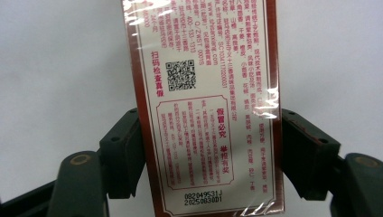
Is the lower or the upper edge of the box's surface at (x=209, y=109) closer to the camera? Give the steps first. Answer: Normal (right, down, forward): x=0.00, y=0.16, z=-0.99
Result: upper
